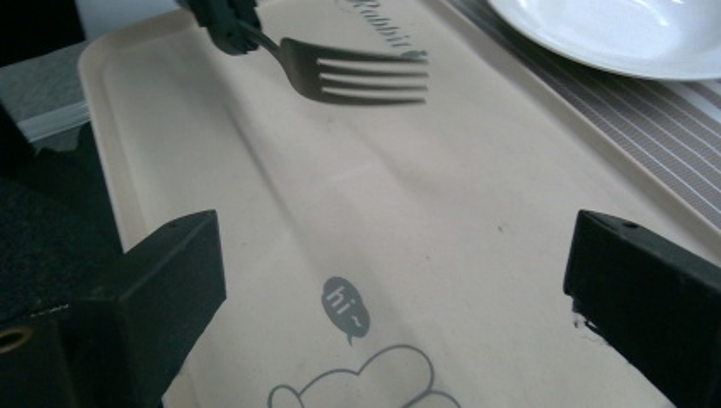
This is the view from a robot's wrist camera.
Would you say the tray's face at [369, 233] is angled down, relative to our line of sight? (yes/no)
no
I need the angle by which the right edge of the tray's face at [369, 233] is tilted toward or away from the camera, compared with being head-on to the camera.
away by 1°
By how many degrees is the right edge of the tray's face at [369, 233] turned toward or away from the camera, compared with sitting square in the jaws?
toward by 1°
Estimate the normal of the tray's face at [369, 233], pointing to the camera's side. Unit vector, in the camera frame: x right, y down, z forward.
(-0.01, -0.50, -0.86)
